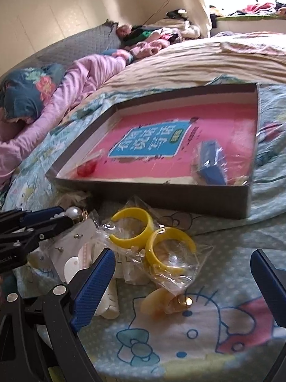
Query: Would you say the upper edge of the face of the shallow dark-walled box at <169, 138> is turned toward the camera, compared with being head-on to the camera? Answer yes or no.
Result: no
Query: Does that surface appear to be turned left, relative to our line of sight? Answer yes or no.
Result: yes
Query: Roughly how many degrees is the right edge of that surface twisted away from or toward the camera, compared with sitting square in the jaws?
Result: 17° toward
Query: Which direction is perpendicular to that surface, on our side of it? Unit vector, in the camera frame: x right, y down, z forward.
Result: x=-0.43, y=-0.63, z=-0.65
